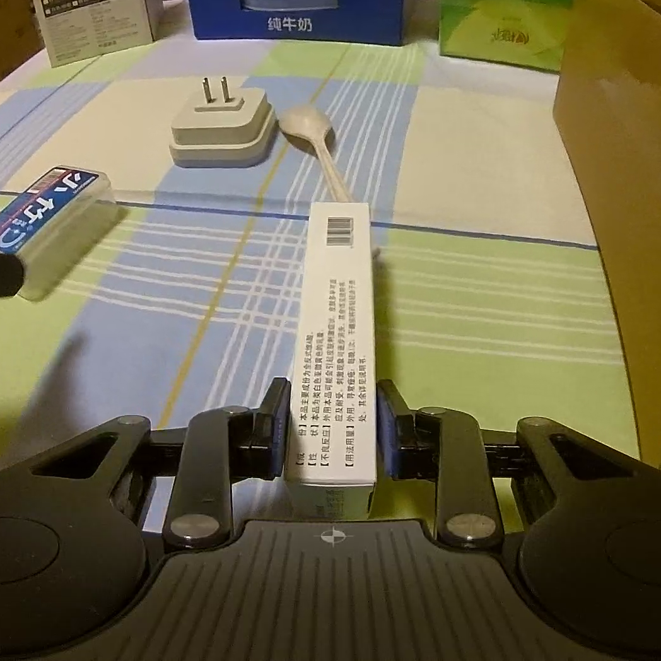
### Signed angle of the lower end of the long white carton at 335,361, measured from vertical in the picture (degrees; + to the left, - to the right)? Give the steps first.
Ends: lower 332,519; upper 339,202
Result: 1

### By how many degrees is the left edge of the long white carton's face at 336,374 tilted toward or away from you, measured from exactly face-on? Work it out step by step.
Normal (right, down, forward): [-0.04, -0.64, -0.77]
Result: 2 degrees away.

